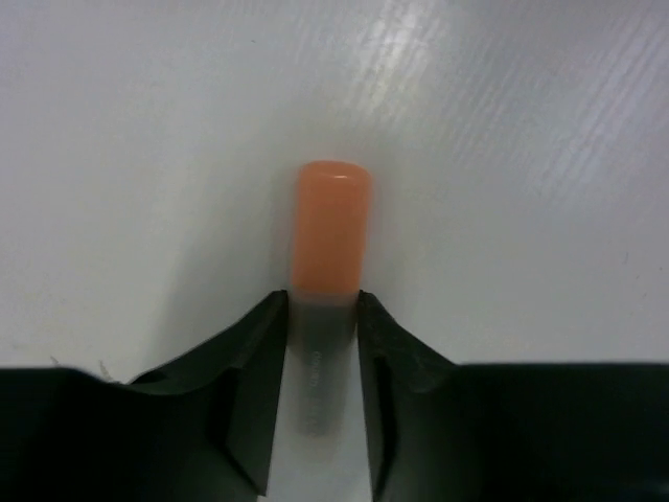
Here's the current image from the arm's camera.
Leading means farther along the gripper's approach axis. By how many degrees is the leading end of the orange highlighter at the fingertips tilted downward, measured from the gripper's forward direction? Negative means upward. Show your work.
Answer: Ends: upper 334,161; lower 317,437
Axis, lower to upper (right, down, forward): [0.06, -0.93, -0.36]
Fingers: [0.00, -0.76, 0.65]
Result: -61
